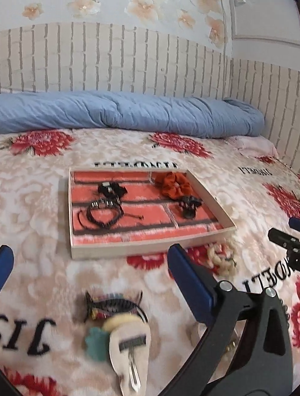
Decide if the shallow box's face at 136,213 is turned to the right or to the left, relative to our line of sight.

to the right

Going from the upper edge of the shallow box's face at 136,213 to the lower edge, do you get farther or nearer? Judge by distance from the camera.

nearer

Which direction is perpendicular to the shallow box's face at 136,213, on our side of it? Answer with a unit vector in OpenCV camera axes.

[0.23, -0.79, -0.57]

